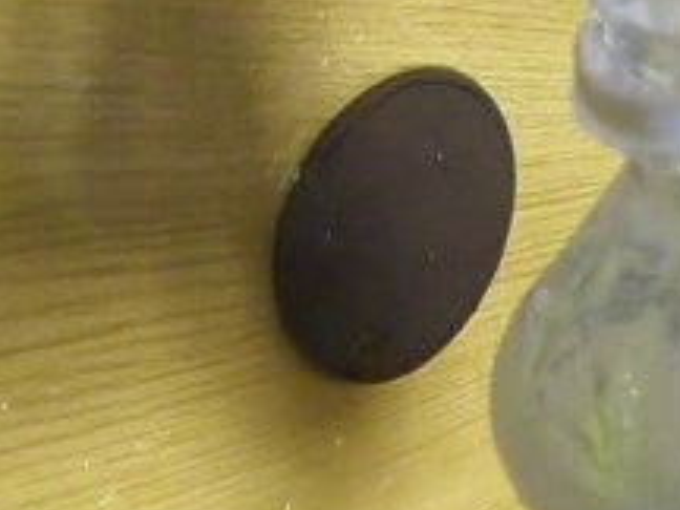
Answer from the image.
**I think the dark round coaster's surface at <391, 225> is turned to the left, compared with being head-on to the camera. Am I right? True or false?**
false

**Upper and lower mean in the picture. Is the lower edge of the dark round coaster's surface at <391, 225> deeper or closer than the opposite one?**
deeper

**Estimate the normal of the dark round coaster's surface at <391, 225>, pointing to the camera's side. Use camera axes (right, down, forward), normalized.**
x=0.63, y=0.34, z=-0.70

